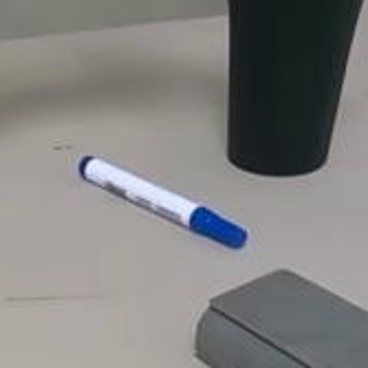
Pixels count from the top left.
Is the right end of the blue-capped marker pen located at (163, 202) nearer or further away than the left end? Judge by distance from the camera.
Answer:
Nearer.
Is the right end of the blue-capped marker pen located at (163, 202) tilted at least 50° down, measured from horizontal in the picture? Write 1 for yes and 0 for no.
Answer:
0
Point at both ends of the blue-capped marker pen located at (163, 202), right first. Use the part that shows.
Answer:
(246, 242) and (80, 163)
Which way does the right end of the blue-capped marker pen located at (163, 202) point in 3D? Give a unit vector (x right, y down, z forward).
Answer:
[0.70, 0.32, -0.64]
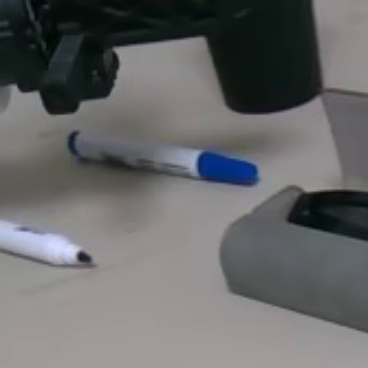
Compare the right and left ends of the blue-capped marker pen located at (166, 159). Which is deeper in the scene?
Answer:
Left.
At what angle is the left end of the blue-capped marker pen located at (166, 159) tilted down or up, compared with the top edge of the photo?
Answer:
Up by 10°.
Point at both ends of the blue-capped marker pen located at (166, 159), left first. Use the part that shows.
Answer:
(69, 143) and (257, 175)
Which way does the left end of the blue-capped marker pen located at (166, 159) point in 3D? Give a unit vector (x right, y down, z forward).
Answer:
[-0.72, -0.10, 0.69]
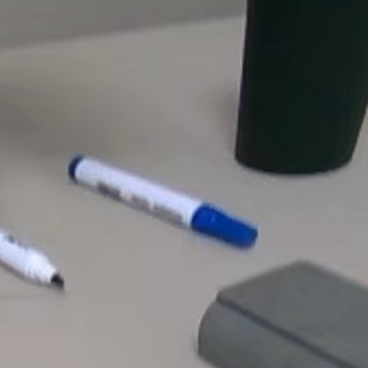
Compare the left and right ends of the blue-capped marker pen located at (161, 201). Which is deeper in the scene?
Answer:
Left.
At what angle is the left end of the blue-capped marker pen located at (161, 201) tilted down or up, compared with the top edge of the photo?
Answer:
Up by 22°.
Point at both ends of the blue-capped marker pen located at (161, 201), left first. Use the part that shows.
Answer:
(70, 164) and (256, 240)
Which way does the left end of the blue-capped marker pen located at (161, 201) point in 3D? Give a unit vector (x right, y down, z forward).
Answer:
[-0.70, -0.30, 0.65]
